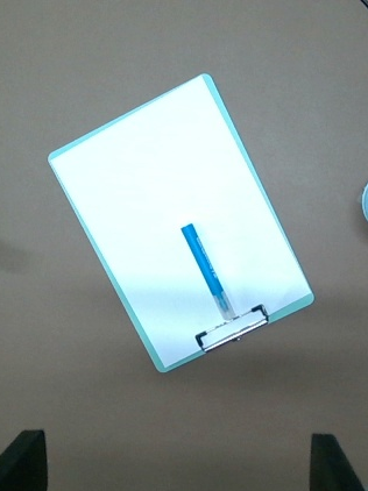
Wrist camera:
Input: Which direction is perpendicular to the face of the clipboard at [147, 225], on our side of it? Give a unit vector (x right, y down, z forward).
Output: [-0.09, 0.05, -0.99]
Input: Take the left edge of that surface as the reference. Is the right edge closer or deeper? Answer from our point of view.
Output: Closer.
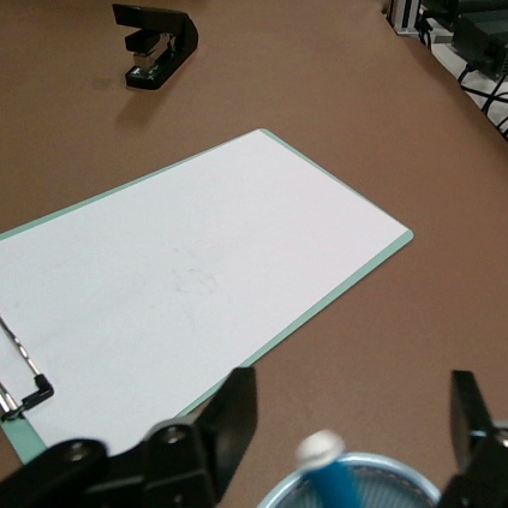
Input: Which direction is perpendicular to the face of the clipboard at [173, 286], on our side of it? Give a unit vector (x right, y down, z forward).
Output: [-0.05, -0.67, -0.74]
